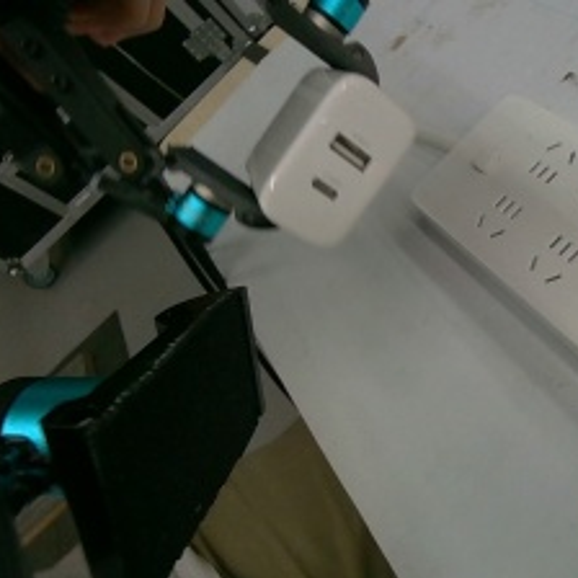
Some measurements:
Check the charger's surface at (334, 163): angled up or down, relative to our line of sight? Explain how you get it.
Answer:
Normal (right, down, forward): x=0.09, y=0.35, z=-0.93
Result: Down
